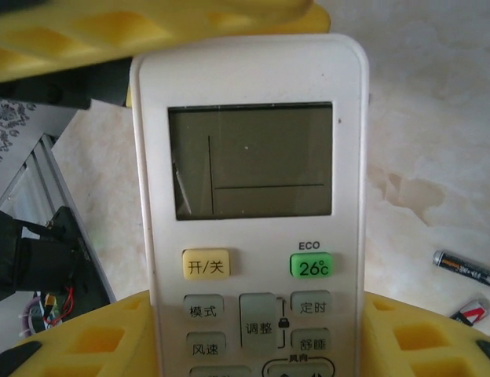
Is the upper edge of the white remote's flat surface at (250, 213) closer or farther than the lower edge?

Closer

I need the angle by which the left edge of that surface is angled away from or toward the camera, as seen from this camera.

Away from the camera by 1°

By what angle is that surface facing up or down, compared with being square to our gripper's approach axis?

Up by 17°

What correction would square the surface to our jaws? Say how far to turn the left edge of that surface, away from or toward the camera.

Turn it toward the camera by 1°

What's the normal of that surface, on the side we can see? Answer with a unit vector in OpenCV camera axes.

(-0.03, 0.13, -0.99)

